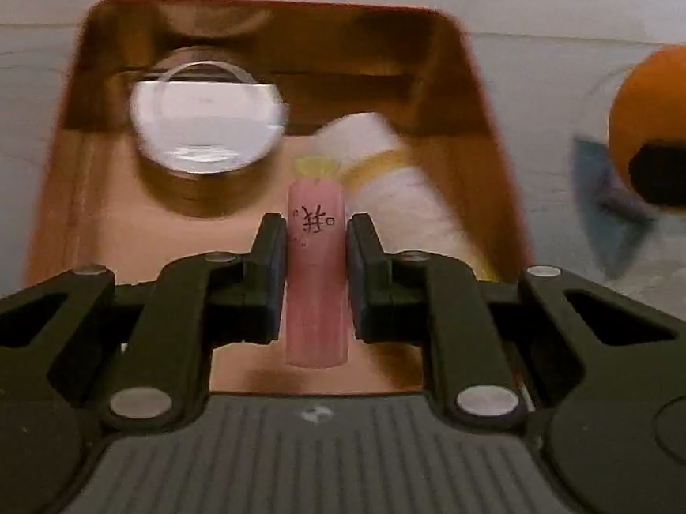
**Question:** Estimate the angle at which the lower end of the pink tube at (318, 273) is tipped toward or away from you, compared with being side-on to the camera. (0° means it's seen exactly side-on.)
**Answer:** 1 deg toward me

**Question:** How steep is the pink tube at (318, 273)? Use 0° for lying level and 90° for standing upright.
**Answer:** 21 deg

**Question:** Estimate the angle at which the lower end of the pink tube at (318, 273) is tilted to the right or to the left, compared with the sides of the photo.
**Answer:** 1 deg to the left

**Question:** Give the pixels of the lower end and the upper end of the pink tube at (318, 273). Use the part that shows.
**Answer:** (316, 367) and (319, 178)

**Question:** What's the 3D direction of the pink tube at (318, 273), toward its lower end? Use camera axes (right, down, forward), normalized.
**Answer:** x=-0.01, y=1.00, z=-0.04

